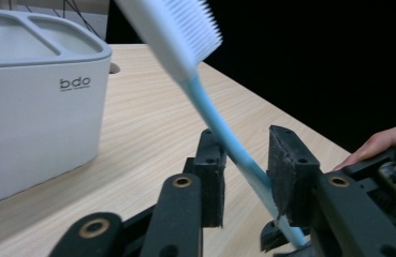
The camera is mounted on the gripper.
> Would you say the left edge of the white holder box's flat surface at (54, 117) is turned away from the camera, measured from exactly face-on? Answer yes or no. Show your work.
Normal (right, down, forward): (0.73, 0.58, -0.35)
Result: no
